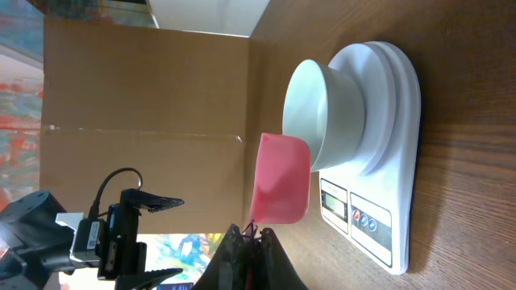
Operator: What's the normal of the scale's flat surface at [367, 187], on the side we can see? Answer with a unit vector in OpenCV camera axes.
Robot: x=-0.97, y=0.10, z=-0.22
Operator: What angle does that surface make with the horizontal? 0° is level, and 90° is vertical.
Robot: 8°
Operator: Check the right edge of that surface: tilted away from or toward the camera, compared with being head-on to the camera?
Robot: toward the camera
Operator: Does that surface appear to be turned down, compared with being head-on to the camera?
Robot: yes
